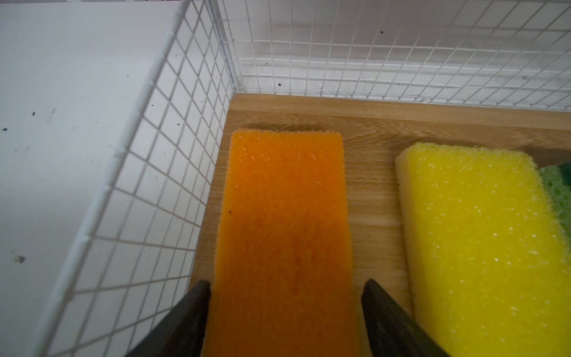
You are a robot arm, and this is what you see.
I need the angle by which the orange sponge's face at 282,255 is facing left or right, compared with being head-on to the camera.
left by 1°
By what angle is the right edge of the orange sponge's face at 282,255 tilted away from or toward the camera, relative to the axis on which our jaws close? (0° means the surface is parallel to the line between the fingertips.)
toward by 1°
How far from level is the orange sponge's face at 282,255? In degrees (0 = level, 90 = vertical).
5°
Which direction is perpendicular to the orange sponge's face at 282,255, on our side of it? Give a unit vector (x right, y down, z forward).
(0.00, -0.40, -0.92)
